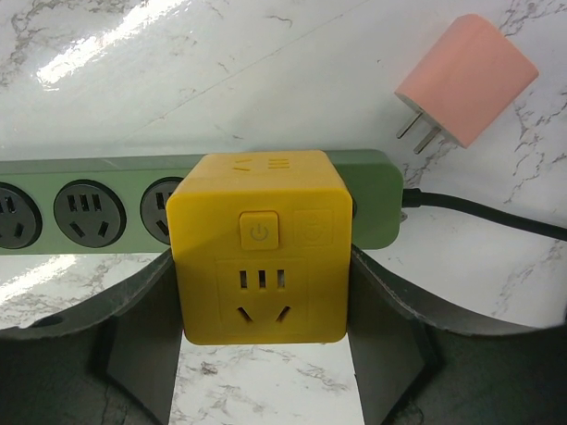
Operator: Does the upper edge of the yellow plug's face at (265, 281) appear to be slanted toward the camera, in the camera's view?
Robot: yes
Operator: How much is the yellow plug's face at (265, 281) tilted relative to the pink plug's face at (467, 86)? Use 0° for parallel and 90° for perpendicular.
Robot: 4 deg
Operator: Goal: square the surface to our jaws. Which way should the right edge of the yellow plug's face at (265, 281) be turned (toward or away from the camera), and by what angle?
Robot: turn it 1 deg away from the camera
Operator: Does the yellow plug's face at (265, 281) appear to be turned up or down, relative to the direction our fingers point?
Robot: up
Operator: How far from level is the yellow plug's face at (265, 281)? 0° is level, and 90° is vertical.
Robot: 3 deg
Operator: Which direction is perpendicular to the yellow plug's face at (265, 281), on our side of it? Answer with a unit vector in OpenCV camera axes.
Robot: (0.03, 0.33, -0.94)
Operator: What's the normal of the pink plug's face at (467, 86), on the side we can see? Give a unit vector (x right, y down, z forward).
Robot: (-0.05, 0.33, -0.94)
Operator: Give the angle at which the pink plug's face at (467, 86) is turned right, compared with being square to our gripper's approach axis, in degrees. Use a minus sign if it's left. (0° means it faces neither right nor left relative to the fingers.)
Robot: -6
